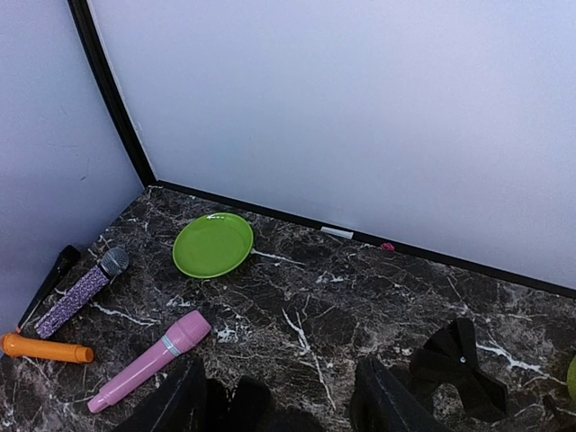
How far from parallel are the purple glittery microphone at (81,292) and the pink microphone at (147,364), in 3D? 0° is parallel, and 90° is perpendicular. 6 deg
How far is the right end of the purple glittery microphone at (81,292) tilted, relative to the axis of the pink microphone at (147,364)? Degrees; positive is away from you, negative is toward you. 6
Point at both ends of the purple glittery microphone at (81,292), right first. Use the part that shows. (125,252) and (38,334)
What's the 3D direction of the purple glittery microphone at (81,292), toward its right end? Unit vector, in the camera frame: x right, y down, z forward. x=0.64, y=-0.62, z=0.45
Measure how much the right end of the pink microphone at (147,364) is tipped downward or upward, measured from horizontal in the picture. up by 39 deg
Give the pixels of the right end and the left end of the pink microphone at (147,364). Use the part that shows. (204,318) and (89,410)
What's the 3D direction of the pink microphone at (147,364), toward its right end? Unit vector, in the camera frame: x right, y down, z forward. x=0.72, y=-0.59, z=0.38
